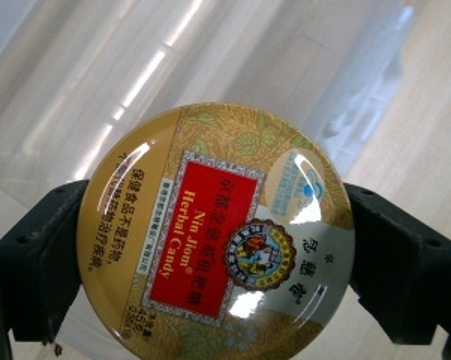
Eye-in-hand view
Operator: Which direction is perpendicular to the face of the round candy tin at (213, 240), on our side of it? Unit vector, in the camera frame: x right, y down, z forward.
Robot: [0.11, 0.01, -0.99]
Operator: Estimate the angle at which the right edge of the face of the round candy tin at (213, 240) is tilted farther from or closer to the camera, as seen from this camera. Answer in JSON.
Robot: {"direction": "farther", "degrees": 4}
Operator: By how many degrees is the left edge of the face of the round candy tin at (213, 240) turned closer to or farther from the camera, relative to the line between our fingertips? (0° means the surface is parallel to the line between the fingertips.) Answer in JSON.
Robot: {"direction": "farther", "degrees": 1}
